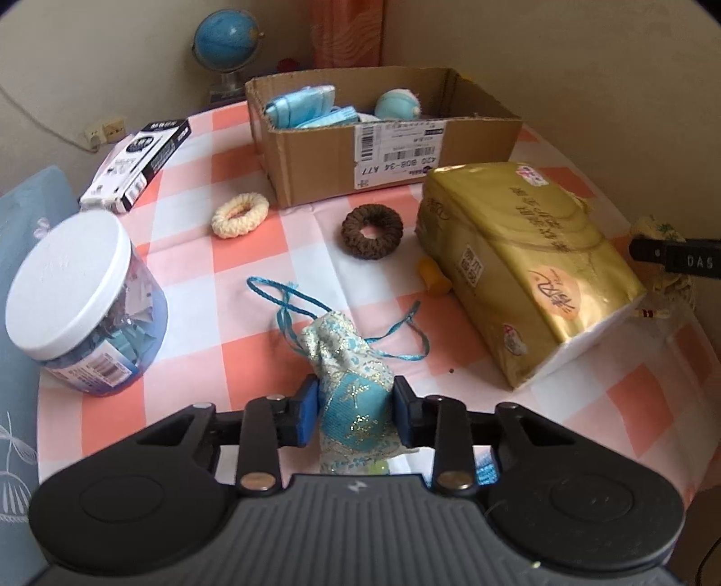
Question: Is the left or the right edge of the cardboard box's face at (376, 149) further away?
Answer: The right edge

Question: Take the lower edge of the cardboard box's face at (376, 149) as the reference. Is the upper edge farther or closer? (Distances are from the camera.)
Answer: Closer

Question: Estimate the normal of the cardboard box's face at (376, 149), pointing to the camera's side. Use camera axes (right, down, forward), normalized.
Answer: (0.35, 0.79, -0.51)

